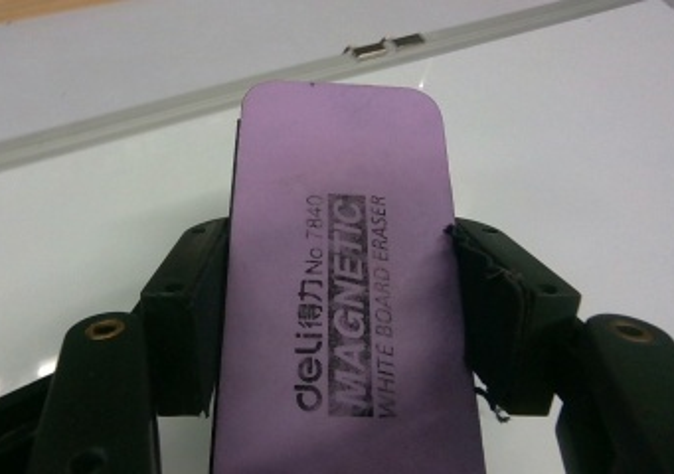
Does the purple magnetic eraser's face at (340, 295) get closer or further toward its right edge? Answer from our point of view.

Further.

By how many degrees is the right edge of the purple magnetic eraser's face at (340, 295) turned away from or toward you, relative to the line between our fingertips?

3° away.

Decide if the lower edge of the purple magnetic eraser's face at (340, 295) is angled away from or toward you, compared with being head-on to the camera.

Toward.

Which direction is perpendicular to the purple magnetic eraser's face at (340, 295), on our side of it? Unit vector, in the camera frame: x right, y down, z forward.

[0.14, -0.37, -0.92]

